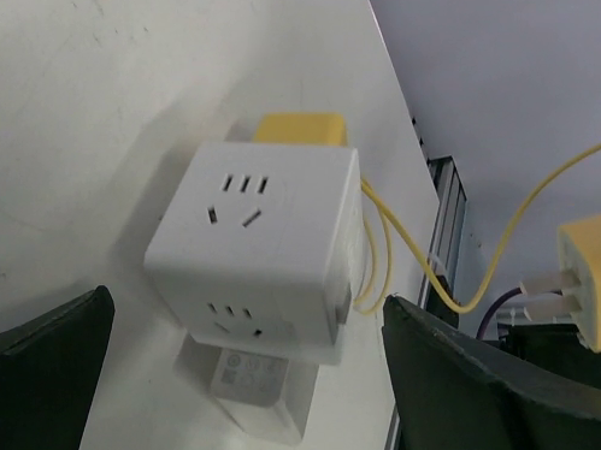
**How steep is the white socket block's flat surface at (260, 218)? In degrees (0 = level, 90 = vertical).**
69°.

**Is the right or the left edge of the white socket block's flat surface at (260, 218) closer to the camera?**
The right edge.

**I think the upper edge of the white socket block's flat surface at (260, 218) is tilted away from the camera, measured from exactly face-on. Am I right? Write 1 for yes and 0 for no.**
1

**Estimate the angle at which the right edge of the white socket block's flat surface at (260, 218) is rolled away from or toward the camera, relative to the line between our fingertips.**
13° toward the camera.

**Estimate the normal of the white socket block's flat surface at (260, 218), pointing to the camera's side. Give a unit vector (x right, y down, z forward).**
[-0.16, -0.59, -0.79]

